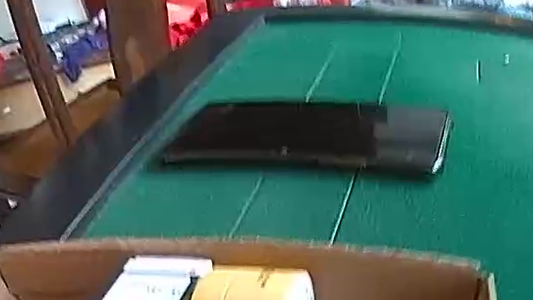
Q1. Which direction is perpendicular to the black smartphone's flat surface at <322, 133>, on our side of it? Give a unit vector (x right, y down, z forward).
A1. x=-0.18, y=-0.85, z=-0.49

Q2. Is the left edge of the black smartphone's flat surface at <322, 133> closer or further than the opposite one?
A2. further

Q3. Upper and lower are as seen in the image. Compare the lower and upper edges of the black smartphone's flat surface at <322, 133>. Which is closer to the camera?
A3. the lower edge

